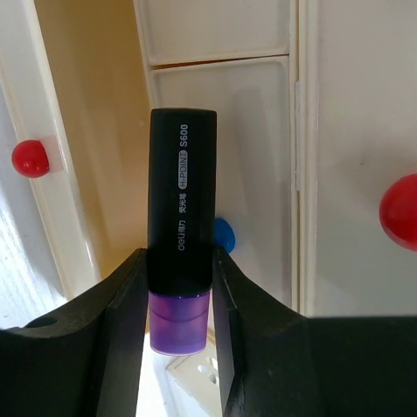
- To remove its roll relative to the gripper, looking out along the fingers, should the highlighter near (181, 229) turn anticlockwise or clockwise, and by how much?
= turn it anticlockwise by 1 degree
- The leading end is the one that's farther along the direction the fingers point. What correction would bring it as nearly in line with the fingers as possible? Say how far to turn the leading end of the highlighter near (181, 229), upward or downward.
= turn it downward by 52 degrees
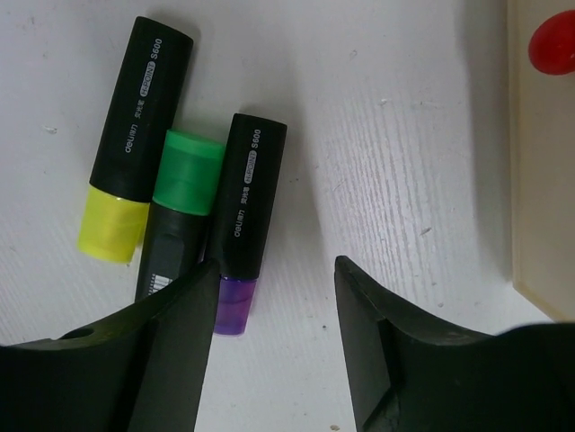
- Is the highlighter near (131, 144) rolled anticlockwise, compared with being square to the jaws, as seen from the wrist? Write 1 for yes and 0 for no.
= 0
